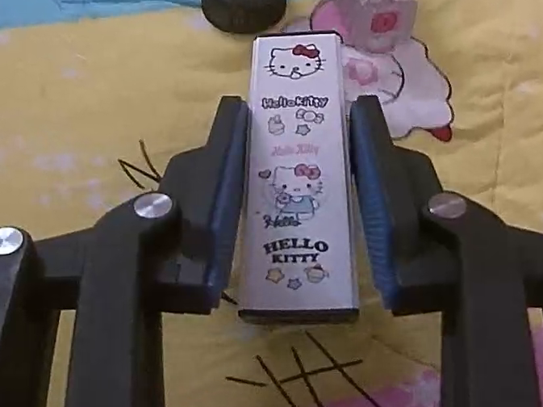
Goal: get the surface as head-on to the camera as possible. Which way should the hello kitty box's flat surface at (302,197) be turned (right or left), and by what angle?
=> turn it 2 degrees right
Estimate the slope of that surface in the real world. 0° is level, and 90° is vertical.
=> 7 degrees
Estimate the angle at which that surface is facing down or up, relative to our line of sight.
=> 20 degrees up
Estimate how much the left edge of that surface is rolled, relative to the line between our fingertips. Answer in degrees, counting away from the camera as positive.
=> 3
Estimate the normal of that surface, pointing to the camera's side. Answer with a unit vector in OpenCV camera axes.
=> (-0.09, -0.33, -0.94)
